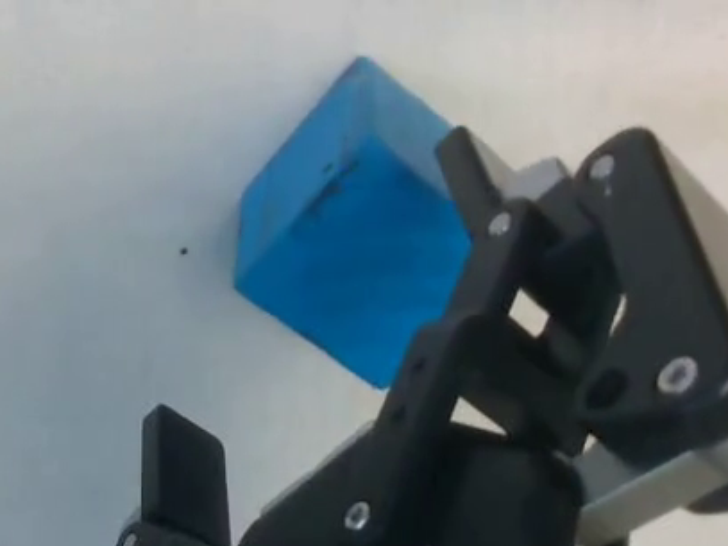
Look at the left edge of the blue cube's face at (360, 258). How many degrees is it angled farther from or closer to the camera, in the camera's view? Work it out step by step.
Normal (right, down, forward): [0.02, 0.50, -0.87]
Result: Closer by 1°.
